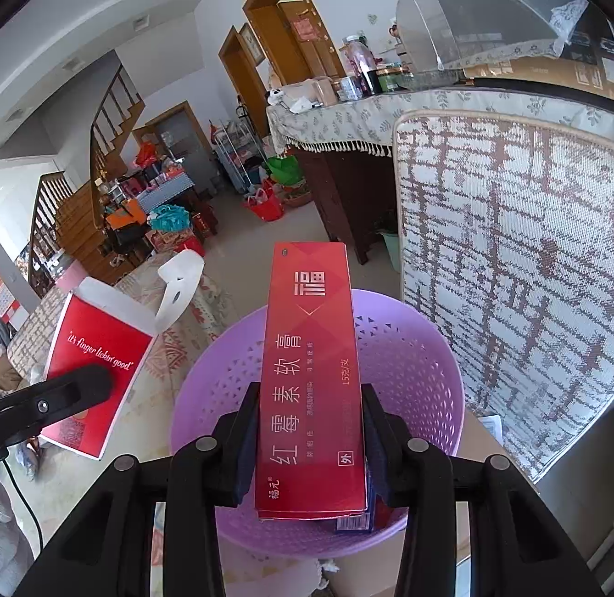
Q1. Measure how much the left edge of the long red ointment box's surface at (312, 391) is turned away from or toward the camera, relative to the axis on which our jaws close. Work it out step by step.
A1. Normal (right, down, forward): x=-0.02, y=-0.61, z=-0.79
Line between the fingertips: x=1.00, y=0.00, z=0.00
Result: away from the camera by 1°

